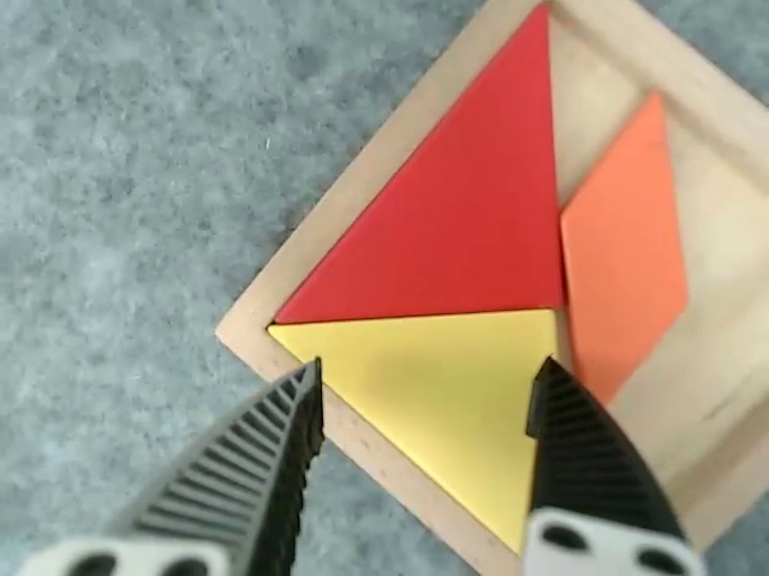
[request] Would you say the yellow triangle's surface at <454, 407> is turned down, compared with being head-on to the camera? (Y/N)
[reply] Y
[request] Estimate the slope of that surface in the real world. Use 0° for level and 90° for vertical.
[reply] 2 degrees
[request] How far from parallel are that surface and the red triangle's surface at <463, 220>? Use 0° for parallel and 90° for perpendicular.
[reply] 2 degrees
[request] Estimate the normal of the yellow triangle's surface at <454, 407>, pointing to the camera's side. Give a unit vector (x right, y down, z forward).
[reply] (-0.10, 0.10, -0.99)
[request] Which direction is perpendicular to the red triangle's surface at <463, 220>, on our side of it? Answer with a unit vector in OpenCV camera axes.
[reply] (-0.11, 0.07, -0.99)
